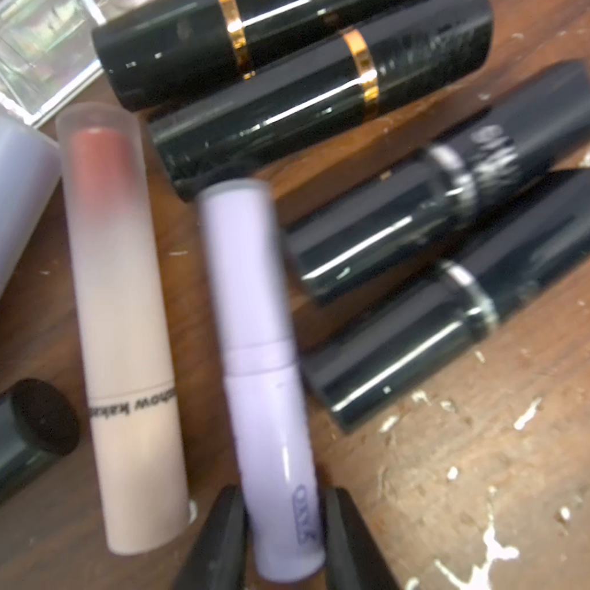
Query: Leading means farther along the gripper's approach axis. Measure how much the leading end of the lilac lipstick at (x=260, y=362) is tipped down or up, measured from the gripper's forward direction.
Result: 60° up
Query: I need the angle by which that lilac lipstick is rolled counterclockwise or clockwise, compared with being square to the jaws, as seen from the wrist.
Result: 11° counterclockwise
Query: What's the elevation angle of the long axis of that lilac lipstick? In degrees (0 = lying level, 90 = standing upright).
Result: 0°
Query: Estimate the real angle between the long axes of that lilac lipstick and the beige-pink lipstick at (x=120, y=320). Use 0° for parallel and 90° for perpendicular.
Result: 1°
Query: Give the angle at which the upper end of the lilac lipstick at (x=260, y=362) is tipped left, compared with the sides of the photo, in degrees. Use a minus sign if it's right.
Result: 9
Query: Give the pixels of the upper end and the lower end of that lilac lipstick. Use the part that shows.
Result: (x=232, y=179) and (x=293, y=582)
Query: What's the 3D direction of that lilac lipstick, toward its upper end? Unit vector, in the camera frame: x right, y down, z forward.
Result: (-0.17, -0.99, 0.01)
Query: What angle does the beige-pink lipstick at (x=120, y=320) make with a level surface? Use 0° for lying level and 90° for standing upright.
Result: 1°
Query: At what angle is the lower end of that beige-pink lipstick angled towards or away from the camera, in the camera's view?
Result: 2° towards
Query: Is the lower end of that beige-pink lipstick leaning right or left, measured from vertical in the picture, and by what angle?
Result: 8° right
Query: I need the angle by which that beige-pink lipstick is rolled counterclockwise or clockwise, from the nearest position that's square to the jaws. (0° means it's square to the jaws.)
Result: 11° counterclockwise
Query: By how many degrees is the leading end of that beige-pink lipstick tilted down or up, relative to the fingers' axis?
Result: 59° up
